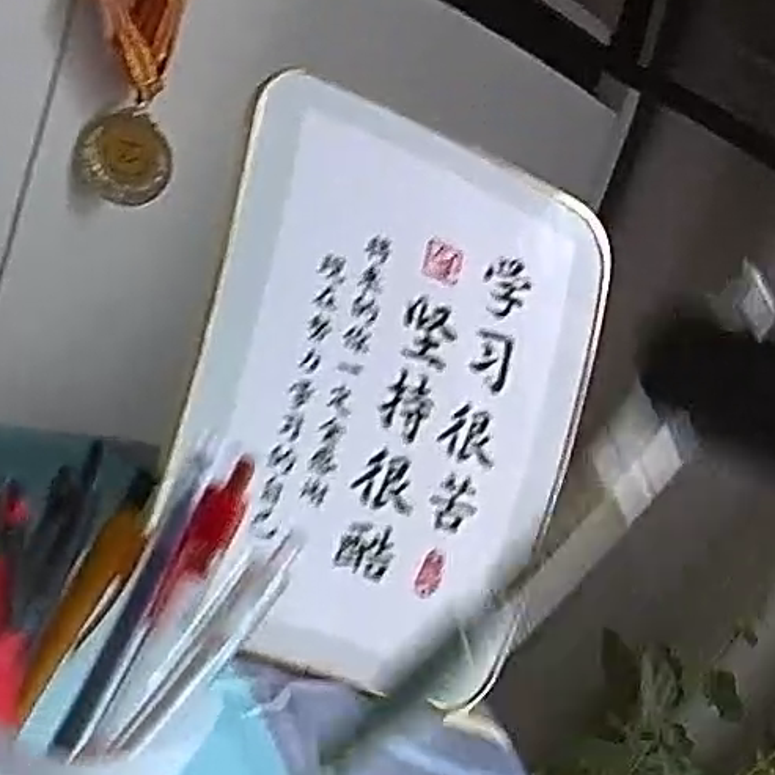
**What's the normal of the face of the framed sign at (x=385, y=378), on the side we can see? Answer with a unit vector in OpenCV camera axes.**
[0.45, 0.04, -0.89]

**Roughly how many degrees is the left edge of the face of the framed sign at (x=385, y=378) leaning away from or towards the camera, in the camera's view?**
27° towards

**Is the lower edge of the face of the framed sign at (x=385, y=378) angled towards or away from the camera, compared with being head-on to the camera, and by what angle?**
2° away

